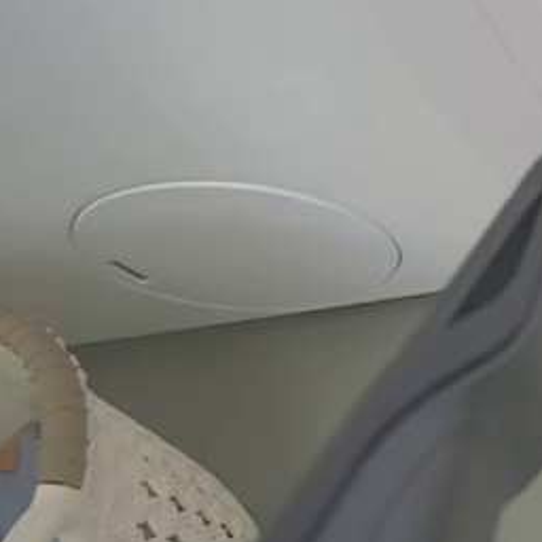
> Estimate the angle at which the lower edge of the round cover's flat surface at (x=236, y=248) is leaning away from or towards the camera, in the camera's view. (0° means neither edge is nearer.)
63 degrees away
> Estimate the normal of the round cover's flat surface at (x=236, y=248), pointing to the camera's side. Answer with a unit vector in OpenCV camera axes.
x=-0.05, y=0.90, z=-0.43
